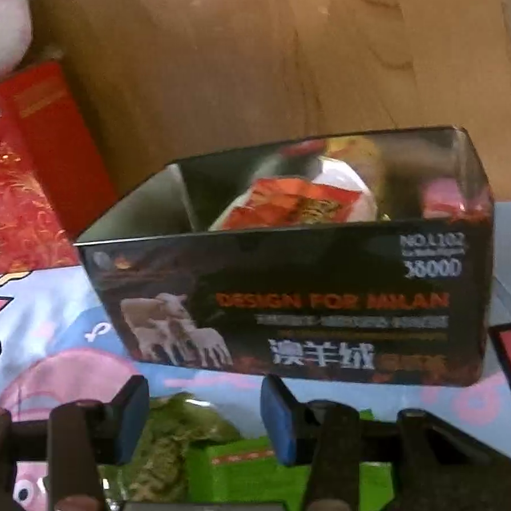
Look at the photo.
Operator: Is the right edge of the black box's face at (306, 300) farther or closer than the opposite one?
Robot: Closer
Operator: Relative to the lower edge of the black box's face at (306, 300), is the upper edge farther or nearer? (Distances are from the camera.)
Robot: Nearer
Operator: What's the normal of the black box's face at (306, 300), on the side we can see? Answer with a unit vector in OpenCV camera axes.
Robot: x=-0.32, y=0.52, z=-0.79
